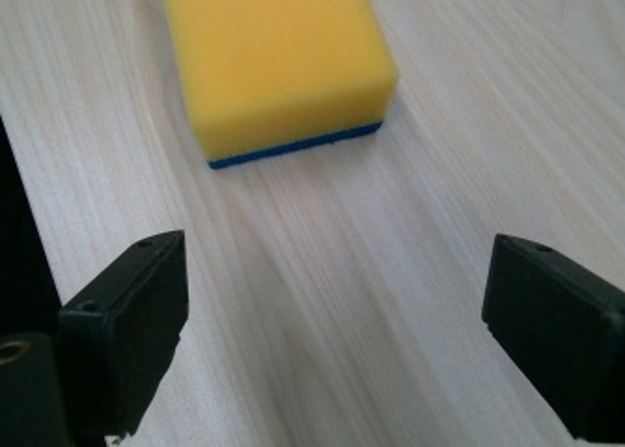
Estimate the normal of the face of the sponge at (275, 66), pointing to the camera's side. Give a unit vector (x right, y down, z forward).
(0.05, -0.24, -0.97)
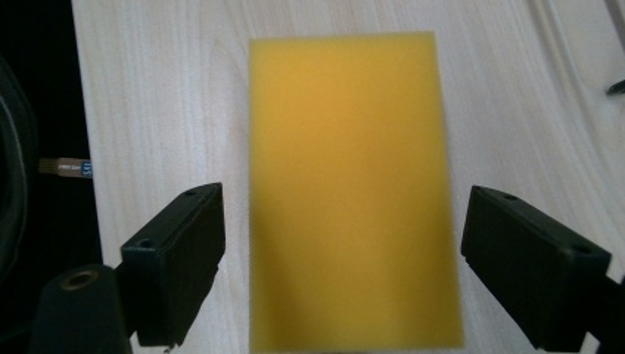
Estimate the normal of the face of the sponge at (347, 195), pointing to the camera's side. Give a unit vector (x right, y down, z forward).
(-0.03, -0.14, -0.99)
